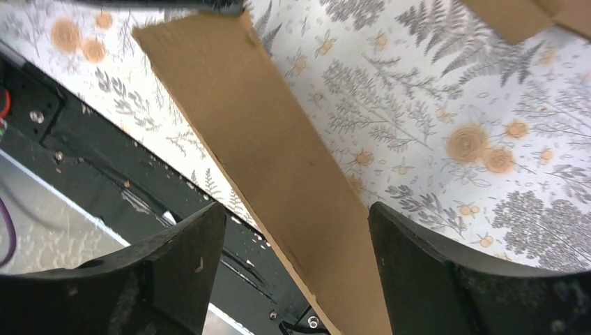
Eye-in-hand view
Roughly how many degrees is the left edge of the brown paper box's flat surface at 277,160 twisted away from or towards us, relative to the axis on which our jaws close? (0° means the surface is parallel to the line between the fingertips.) towards by 27 degrees
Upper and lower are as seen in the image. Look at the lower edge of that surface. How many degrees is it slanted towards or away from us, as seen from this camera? towards by 16 degrees
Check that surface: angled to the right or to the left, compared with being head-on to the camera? right
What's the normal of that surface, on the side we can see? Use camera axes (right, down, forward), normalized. x=0.44, y=-0.24, z=-0.87
